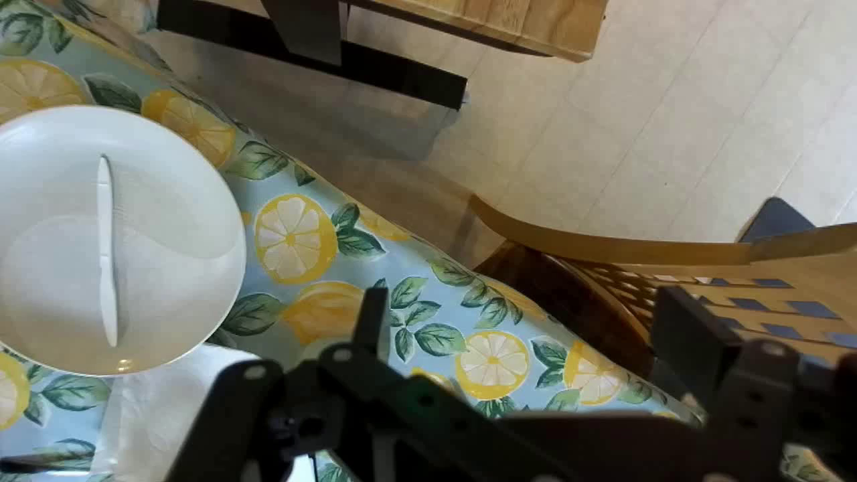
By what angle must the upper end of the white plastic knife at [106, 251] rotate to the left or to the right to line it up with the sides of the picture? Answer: Turn it 2 degrees to the right.
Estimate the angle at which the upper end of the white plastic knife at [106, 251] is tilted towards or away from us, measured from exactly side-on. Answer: 10 degrees towards us.
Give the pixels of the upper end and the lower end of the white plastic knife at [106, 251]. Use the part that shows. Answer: [103, 155] and [109, 347]
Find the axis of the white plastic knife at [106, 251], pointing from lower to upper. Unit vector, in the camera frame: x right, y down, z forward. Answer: (0.07, -0.99, -0.14)
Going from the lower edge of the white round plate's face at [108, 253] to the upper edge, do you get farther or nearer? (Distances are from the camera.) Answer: Nearer.
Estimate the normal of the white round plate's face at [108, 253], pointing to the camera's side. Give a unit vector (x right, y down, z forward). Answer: (0.13, 0.11, -0.98)
